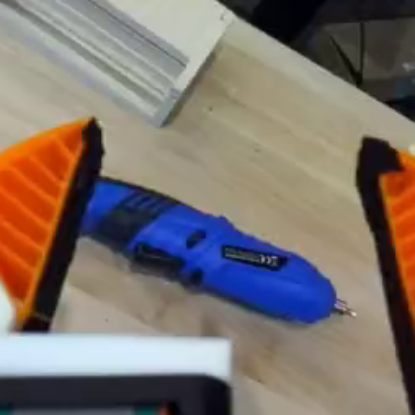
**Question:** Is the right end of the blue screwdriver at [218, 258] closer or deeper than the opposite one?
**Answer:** Deeper

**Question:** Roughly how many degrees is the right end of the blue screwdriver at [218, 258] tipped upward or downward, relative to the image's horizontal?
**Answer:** 23 degrees down

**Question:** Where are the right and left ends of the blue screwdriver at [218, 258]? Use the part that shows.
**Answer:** [355, 315] and [87, 203]

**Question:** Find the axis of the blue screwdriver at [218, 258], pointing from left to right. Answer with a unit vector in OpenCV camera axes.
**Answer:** [0.91, 0.39, 0.17]

